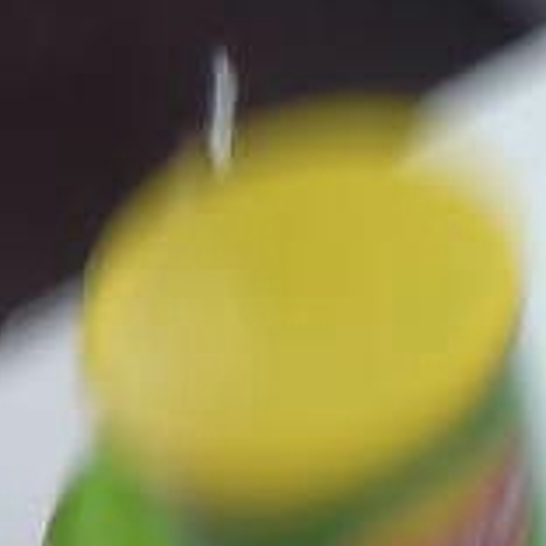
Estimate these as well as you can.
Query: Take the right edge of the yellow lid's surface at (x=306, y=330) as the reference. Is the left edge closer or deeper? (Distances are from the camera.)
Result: deeper
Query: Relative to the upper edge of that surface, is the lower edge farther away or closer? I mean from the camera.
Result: closer
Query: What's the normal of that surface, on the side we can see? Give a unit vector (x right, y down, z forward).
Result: x=-0.27, y=-0.65, z=-0.71
